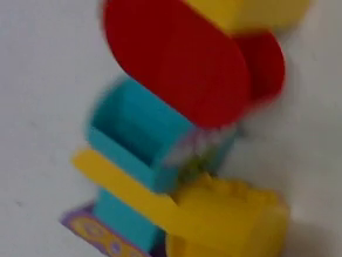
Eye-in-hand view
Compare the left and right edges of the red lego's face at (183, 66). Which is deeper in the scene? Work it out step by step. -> Normal (right, down, forward): (-0.58, 0.23, -0.79)
Result: Left
